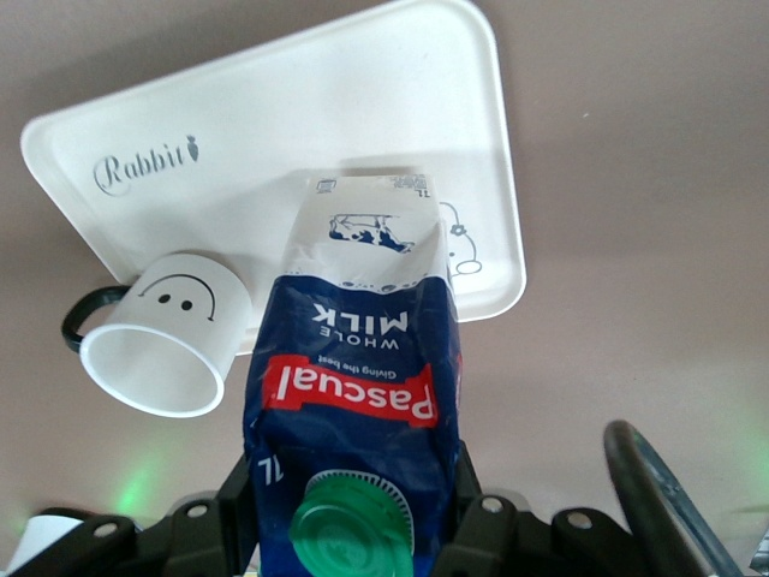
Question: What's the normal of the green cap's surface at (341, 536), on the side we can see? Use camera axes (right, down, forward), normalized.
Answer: (-0.19, 0.26, -0.95)

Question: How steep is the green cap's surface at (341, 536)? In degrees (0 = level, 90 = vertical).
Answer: 25 degrees

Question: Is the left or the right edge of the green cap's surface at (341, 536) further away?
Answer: left

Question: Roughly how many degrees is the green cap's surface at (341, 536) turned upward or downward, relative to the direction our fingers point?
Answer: down by 9 degrees

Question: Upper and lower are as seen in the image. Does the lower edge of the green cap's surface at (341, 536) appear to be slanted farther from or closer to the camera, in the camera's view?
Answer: farther

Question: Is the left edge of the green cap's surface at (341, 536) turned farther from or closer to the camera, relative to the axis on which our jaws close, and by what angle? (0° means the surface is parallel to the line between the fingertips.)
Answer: farther by 11 degrees

